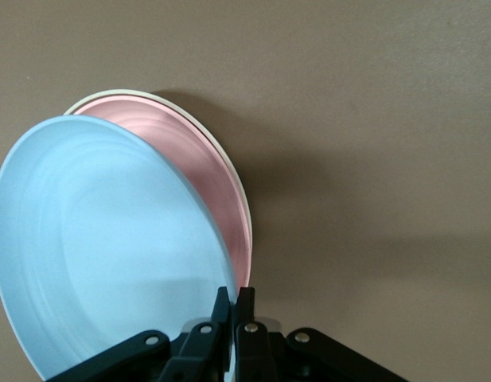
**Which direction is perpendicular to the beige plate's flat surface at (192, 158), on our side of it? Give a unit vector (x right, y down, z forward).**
(-0.17, -0.02, -0.99)

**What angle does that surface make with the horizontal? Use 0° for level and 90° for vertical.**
16 degrees.

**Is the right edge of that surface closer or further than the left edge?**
Closer.

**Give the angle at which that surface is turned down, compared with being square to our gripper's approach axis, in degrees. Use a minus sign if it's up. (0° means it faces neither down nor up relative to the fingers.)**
-7

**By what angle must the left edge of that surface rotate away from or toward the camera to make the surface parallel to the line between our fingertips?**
Turn it 8 degrees toward the camera.

